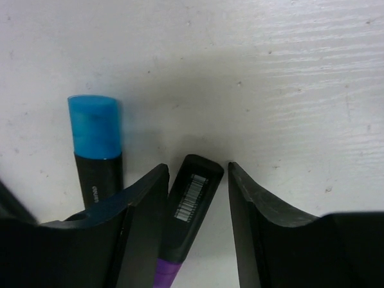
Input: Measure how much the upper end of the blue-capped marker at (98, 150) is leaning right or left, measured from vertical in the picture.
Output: left by 3 degrees
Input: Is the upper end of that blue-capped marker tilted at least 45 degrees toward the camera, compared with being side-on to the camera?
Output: nope
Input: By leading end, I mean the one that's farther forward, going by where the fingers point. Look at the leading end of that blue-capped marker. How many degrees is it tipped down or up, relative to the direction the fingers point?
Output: up by 63 degrees
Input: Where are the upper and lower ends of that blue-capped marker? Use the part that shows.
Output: (95, 95) and (101, 205)
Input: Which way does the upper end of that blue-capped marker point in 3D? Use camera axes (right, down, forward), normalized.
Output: (0.10, -0.90, -0.42)
